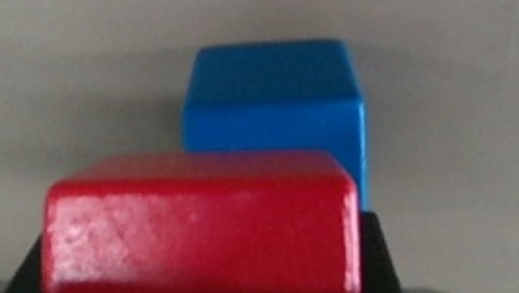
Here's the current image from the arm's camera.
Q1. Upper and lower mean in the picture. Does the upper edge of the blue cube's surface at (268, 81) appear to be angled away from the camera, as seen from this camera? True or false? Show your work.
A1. Normal (right, down, forward): (-0.06, -0.87, -0.48)
Result: True

